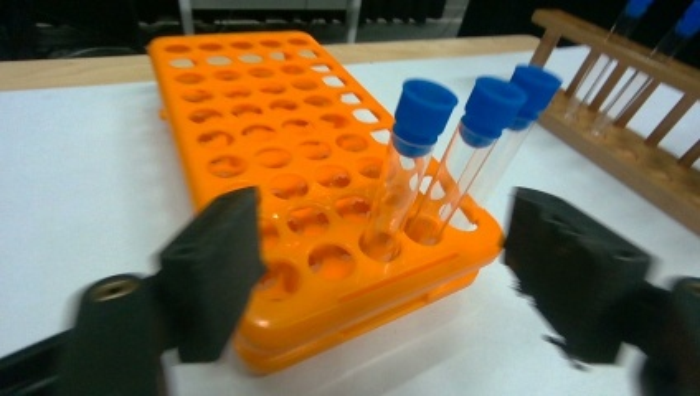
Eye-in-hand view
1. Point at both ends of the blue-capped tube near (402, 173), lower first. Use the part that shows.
(372, 258) and (433, 83)
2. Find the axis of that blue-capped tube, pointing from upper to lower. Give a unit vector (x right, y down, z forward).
(-0.15, 0.68, 0.72)
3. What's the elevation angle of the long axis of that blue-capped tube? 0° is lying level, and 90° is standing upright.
87°
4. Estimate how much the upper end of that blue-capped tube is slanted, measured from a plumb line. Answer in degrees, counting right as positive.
1
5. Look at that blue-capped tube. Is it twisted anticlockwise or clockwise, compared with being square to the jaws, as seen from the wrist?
Clockwise
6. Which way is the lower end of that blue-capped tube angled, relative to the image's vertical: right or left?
Left
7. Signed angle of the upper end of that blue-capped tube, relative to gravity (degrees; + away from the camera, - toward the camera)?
-2
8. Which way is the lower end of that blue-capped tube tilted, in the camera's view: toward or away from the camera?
Away
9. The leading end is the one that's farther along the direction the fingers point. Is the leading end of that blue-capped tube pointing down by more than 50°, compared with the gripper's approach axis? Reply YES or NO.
YES
